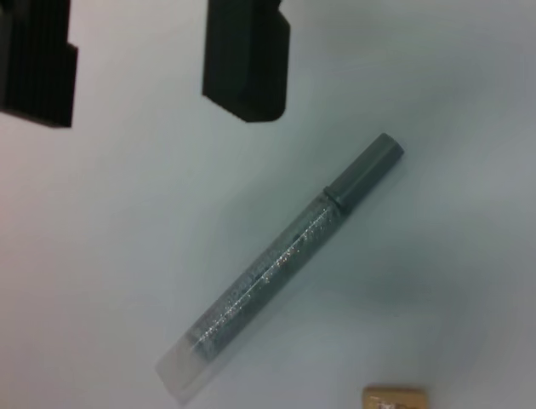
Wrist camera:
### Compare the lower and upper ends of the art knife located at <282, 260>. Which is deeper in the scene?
The lower end.

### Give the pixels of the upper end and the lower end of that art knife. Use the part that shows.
<397, 142> and <162, 383>

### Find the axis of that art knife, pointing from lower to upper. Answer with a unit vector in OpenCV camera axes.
[0.69, -0.72, -0.08]

